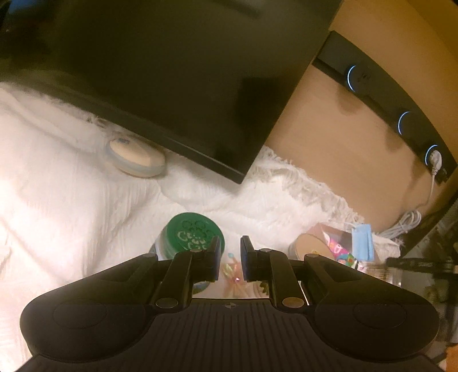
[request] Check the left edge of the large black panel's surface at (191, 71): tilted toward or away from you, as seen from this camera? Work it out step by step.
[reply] Normal (right, down, forward): x=-0.14, y=0.49, z=-0.86
Result: away from me
